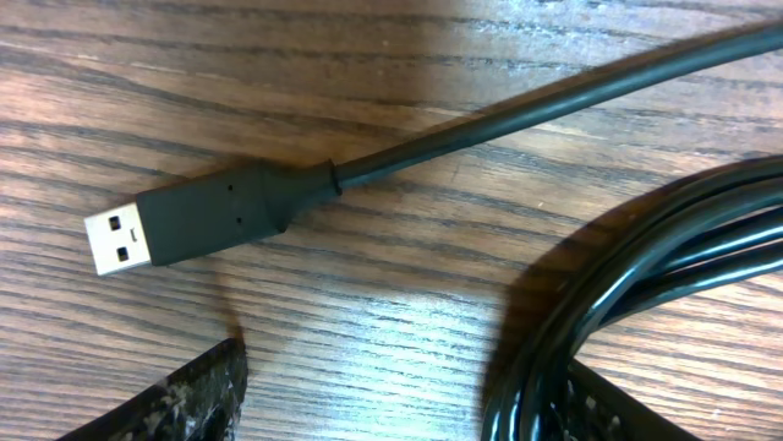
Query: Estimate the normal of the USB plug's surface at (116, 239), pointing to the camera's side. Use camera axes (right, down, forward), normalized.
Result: [-0.16, 0.16, -0.97]
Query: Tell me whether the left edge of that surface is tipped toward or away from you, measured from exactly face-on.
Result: Away
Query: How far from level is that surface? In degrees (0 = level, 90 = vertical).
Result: 16°
